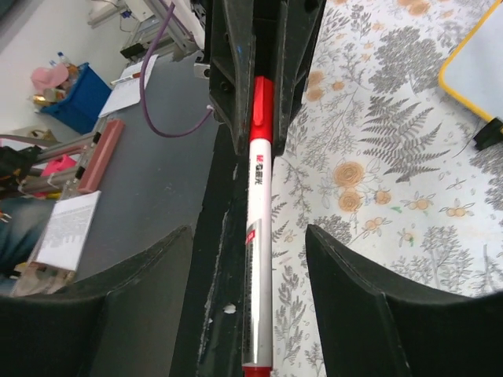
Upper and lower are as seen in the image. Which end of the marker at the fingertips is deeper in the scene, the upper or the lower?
Upper
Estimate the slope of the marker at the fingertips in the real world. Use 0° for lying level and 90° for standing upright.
4°
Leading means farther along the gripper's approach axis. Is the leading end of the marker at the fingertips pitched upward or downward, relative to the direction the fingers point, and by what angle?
Up by 12°
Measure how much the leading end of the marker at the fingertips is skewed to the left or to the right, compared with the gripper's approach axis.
Right by 2°
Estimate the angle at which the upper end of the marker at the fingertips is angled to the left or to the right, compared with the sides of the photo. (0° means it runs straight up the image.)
Right by 1°
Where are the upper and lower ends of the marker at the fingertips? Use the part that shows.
<262, 76> and <255, 376>
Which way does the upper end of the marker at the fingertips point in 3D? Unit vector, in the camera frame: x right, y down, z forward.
x=0.03, y=-0.88, z=0.48
